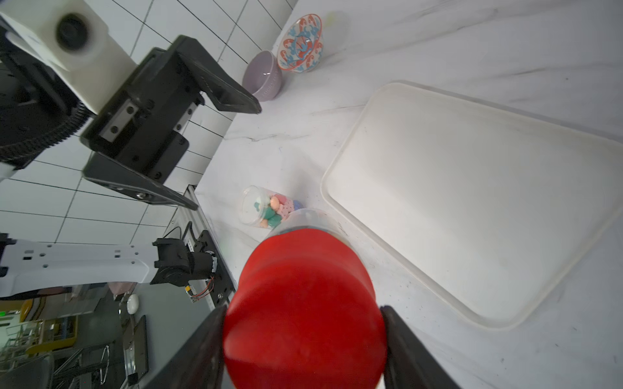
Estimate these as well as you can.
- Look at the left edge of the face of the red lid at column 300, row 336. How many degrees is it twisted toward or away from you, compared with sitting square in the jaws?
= 5 degrees away from me
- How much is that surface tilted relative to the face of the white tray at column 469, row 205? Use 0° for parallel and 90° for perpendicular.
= 32 degrees
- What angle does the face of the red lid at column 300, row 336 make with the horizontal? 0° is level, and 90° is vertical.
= 32 degrees
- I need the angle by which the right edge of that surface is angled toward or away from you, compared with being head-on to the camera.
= 6 degrees toward me
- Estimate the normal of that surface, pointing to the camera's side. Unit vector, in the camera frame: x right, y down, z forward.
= x=-0.05, y=-0.15, z=-0.99
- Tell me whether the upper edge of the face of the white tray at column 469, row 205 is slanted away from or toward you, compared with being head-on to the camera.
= Away from me
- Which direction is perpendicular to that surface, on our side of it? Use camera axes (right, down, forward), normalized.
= x=-0.56, y=-0.21, z=-0.80
